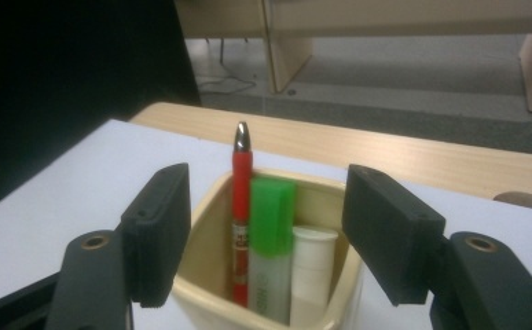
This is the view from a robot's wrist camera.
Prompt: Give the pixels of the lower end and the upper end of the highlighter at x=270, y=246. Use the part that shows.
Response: x=266, y=322 and x=273, y=178

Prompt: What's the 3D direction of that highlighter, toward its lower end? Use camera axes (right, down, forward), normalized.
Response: x=-0.04, y=0.99, z=0.13

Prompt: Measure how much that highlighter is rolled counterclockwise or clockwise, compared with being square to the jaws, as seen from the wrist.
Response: 2° CW.

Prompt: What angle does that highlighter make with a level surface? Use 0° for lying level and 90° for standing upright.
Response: 55°.

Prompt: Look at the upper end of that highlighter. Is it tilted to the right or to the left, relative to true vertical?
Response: Right.

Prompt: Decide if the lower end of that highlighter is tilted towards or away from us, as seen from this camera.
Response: Away.

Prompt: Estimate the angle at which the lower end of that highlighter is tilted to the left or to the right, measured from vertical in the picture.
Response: 3° left.

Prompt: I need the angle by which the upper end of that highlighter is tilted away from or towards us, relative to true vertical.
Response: 33° away.

